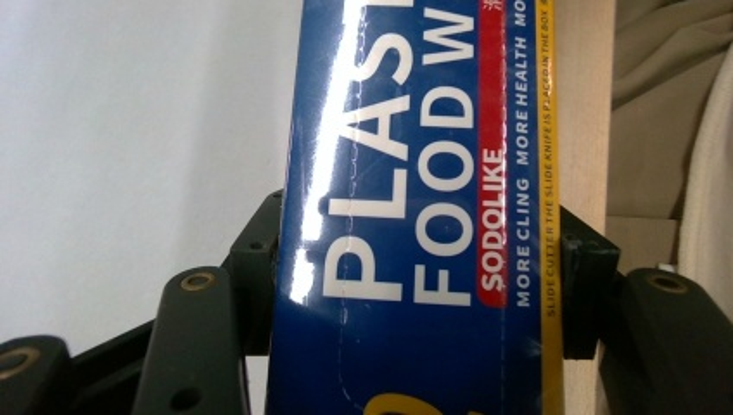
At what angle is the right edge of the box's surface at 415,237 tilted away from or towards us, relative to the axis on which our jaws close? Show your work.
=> Normal (right, down, forward): x=-0.07, y=-0.15, z=-0.99
Line between the fingertips: x=1.00, y=0.00, z=0.00
Result: 4° towards
